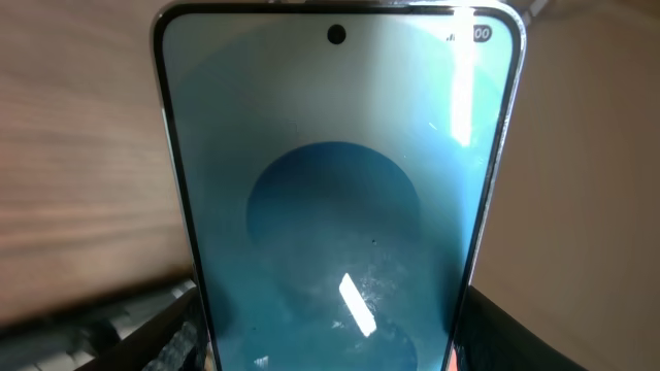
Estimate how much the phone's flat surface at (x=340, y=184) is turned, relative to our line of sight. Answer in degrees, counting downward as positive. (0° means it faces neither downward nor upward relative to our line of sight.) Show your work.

Normal (right, down, forward): [0.01, 0.36, -0.93]
Result: 21

